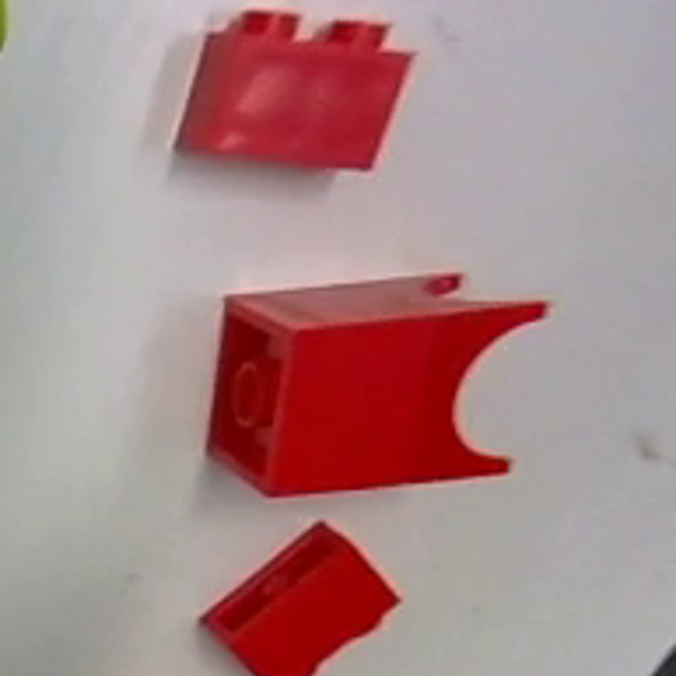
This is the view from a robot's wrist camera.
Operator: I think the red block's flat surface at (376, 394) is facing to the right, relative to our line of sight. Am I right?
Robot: Yes
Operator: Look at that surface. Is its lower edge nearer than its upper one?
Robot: No
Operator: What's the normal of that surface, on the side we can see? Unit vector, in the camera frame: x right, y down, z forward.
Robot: (0.38, 0.20, -0.90)
